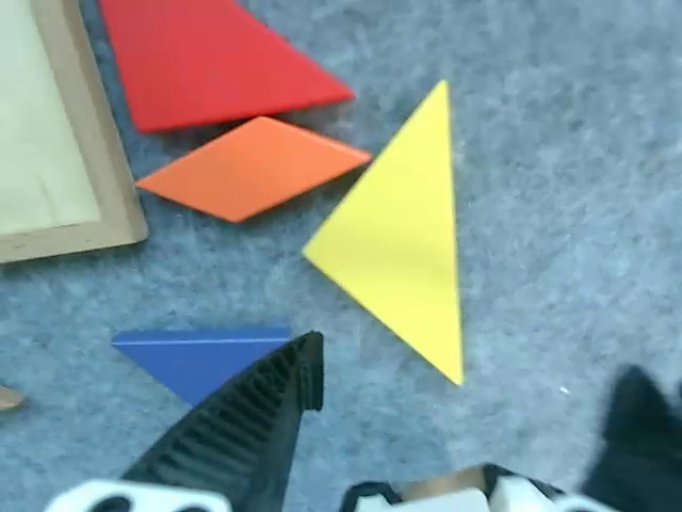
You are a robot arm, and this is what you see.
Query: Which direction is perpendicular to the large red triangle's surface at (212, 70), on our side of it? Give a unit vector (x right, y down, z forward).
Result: x=-0.10, y=0.31, z=-0.95
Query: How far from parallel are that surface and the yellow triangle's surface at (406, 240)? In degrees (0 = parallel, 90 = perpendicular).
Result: 3°.
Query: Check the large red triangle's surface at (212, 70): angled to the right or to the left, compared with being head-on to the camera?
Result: To the left.
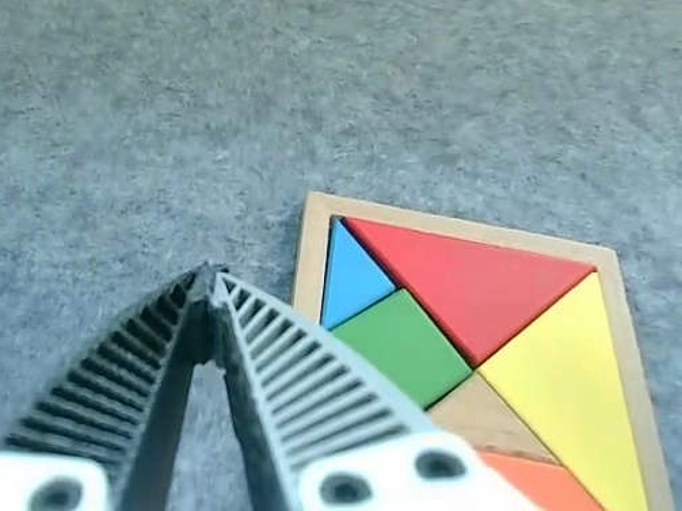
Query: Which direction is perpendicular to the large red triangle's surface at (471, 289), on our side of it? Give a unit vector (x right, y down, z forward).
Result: x=0.22, y=-0.53, z=-0.82
